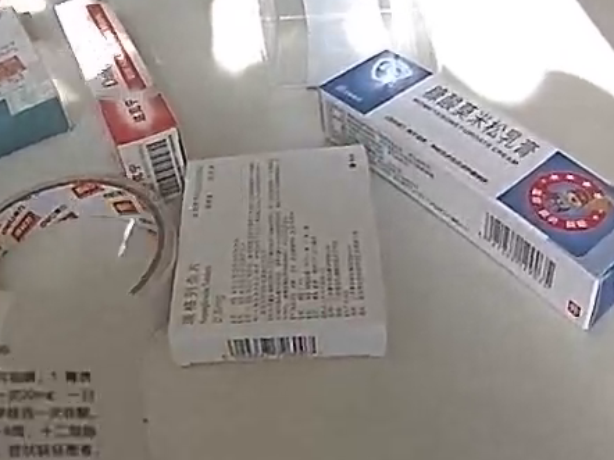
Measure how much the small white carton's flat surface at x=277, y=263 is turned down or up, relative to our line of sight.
Up by 43°.

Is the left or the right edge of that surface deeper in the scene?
Left.

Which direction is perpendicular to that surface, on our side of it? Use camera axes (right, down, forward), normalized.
[-0.09, -0.71, -0.70]

